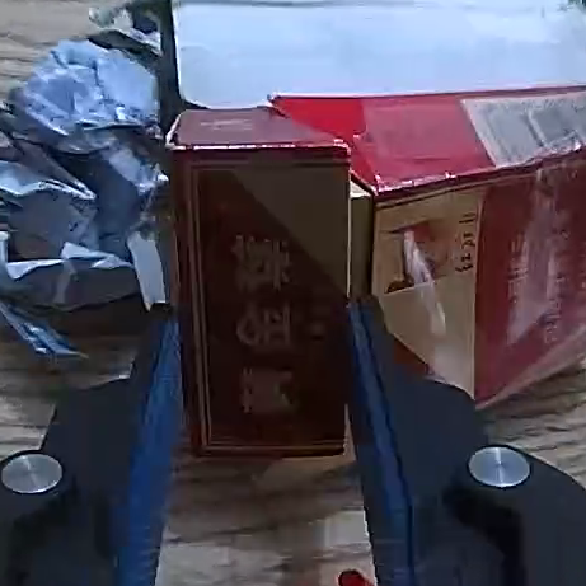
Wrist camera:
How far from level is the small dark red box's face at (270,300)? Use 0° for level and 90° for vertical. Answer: 48 deg.
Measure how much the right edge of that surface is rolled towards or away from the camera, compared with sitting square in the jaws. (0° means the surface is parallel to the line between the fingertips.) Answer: 0 deg.
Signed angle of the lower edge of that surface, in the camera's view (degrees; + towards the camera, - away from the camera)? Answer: -24
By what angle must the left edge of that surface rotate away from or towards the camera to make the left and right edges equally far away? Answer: Turn it 2 deg away from the camera.
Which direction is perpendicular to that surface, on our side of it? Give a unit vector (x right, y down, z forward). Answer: x=0.07, y=0.40, z=-0.91
